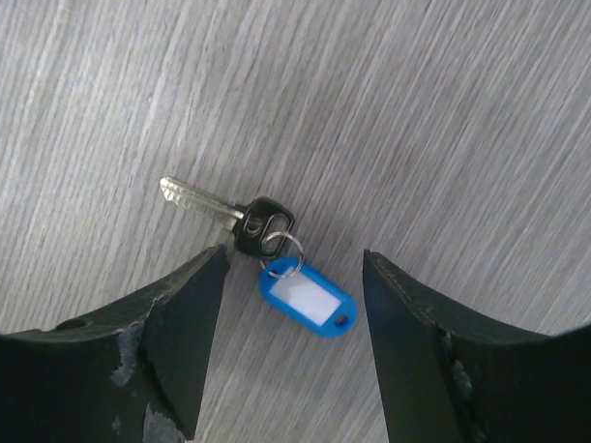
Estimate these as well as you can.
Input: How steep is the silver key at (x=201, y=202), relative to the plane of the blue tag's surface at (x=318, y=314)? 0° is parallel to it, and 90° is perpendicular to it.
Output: 4 deg.
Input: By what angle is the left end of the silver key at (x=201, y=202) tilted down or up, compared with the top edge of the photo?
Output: Up by 23 deg.
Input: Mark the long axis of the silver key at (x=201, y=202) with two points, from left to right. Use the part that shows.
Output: (x=158, y=184) and (x=242, y=219)
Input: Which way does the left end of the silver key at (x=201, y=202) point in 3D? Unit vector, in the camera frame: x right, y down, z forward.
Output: (-0.89, -0.38, -0.24)
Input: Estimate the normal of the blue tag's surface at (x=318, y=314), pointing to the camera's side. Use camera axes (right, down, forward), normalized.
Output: (0.09, 0.22, -0.97)
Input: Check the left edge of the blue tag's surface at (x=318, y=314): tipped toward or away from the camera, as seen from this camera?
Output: Toward.
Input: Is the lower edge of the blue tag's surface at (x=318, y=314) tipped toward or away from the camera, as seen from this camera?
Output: Away.
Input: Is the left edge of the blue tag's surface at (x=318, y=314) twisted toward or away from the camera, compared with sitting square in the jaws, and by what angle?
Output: Toward by 6 deg.
